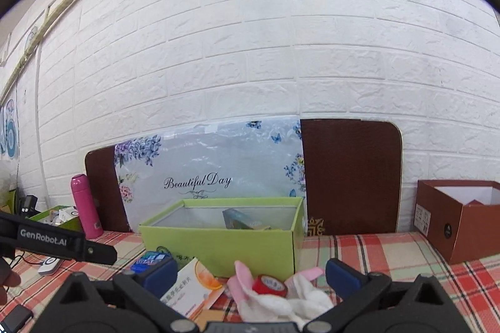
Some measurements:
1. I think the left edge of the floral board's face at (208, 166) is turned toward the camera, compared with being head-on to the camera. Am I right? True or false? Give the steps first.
Normal (right, down, forward): [-0.22, 0.13, -0.97]
Result: False
